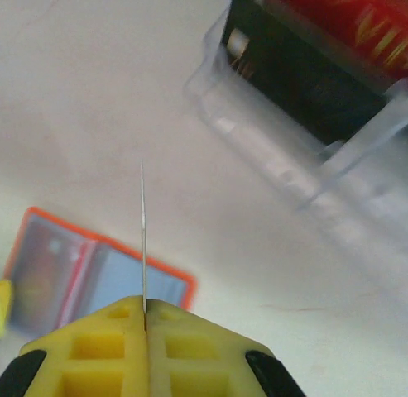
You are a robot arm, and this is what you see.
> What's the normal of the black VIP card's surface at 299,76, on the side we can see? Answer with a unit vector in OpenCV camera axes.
(-0.70, 0.54, -0.47)
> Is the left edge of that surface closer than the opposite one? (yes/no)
no
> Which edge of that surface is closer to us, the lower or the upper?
upper
